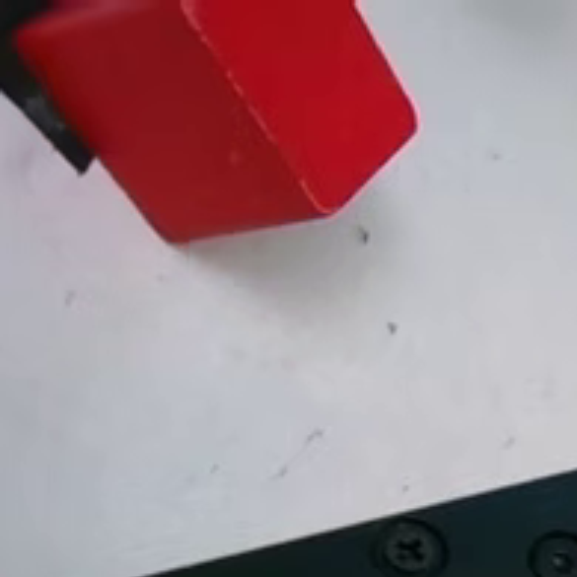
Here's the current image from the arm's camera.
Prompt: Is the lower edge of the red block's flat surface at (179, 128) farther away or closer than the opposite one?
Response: Farther away.

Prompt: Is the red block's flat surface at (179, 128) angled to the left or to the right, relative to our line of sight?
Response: Left.

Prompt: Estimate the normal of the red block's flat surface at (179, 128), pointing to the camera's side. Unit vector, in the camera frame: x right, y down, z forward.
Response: (-0.55, 0.56, -0.62)

